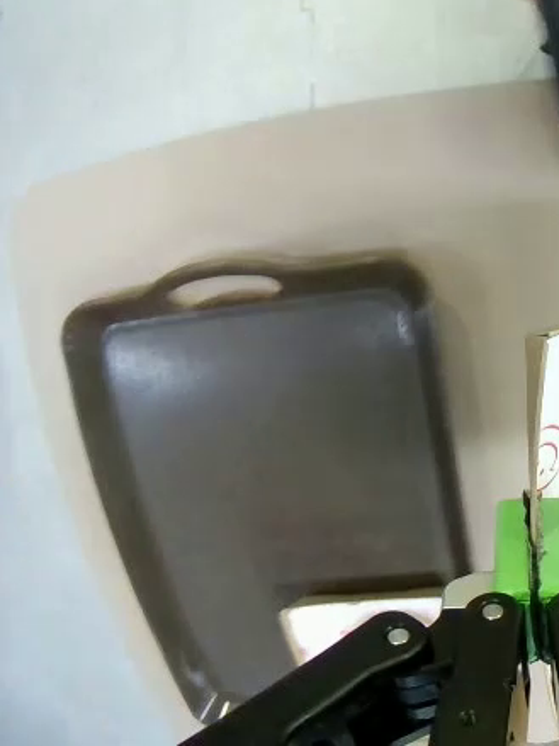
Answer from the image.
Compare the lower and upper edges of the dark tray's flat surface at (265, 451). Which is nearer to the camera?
upper
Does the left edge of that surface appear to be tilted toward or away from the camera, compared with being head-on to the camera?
away
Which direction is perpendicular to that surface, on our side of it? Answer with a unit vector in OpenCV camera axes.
x=-0.34, y=0.23, z=-0.91
